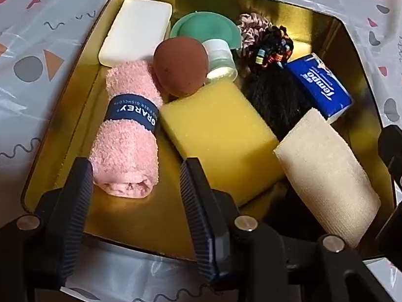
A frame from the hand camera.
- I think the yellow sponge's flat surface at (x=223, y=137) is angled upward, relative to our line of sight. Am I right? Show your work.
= Normal (right, down, forward): (0.07, -0.36, -0.93)
Result: yes
